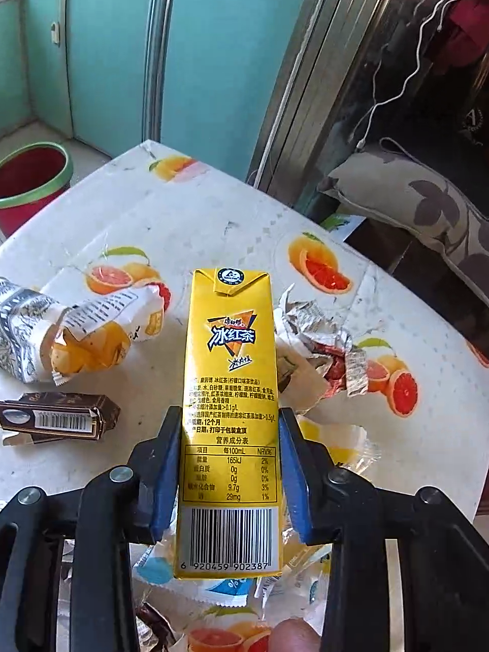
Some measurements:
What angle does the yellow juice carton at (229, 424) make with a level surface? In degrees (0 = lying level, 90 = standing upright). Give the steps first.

Ends: upper (229, 267); lower (228, 579)
Axis, lower to upper (right, down, forward): x=-0.03, y=-0.82, z=0.57
Up: x=0.22, y=-0.43, z=-0.88
Result: 9 degrees

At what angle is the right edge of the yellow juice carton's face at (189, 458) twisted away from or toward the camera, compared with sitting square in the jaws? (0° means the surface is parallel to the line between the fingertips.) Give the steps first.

Normal (right, down, forward): x=0.17, y=-0.57, z=-0.81
Line between the fingertips: x=1.00, y=0.00, z=0.06
Result: 7 degrees away

